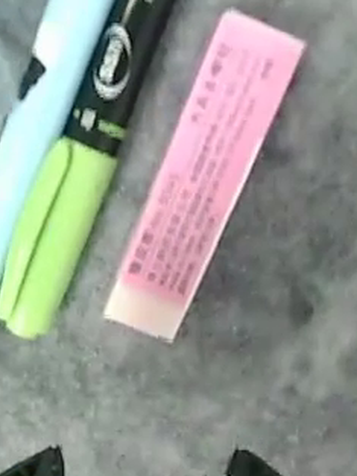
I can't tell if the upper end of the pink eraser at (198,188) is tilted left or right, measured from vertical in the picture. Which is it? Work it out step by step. Ends: upper (270,27); lower (134,329)
Result: right
